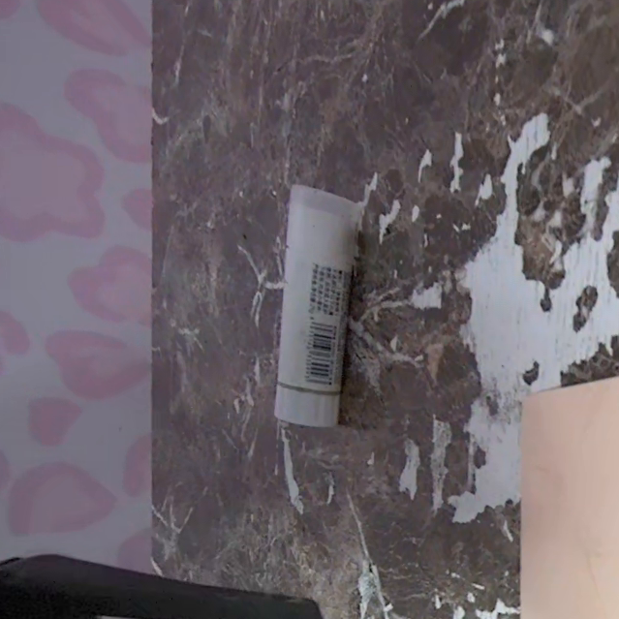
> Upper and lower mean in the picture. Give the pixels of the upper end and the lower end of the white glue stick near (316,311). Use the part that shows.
(324,191) and (308,425)
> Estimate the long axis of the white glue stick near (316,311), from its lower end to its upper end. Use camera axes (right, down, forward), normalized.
(0.14, -0.99, -0.06)
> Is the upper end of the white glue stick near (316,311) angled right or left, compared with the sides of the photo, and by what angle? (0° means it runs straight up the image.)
4° right
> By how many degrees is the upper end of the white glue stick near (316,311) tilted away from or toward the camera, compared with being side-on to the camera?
4° toward
